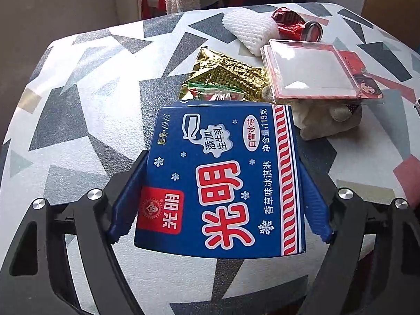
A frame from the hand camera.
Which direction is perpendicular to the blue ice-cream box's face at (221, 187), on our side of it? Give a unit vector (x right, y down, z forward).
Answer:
[-0.10, -0.37, -0.92]
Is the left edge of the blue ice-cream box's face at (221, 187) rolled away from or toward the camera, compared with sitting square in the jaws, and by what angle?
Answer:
4° away
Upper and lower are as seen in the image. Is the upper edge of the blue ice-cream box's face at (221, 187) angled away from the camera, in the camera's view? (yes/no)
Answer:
yes
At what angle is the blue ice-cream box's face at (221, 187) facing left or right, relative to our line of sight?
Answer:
3° left
